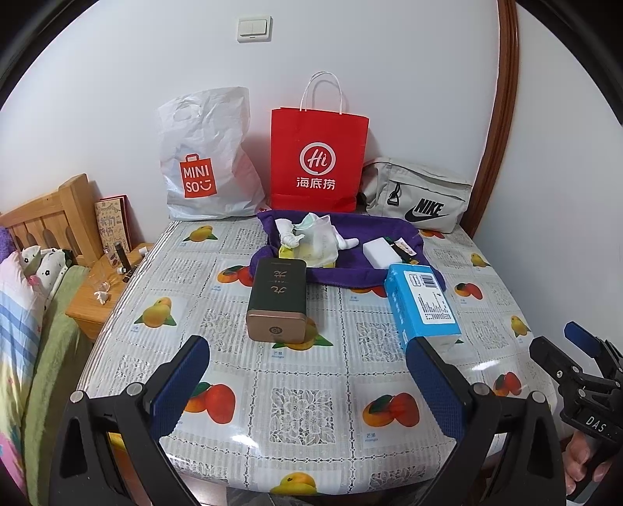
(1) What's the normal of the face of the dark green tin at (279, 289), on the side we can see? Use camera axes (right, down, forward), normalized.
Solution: x=0.09, y=-0.79, z=-0.61
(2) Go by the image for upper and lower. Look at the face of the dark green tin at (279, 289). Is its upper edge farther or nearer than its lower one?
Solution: farther
